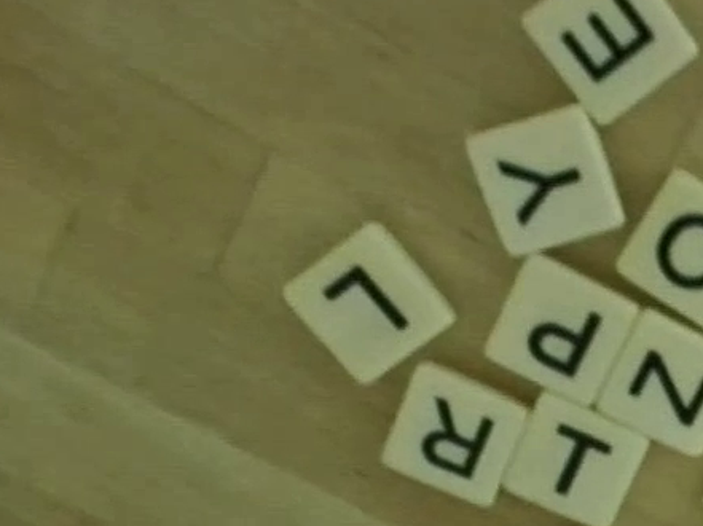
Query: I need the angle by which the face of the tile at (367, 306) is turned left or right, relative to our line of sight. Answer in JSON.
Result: {"direction": "left", "degrees": 20}
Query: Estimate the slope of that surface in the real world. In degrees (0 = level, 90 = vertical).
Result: 1°.
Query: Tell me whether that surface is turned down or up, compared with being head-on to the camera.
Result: Down.
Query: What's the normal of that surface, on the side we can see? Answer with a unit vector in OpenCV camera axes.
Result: [-0.34, 0.20, -0.92]
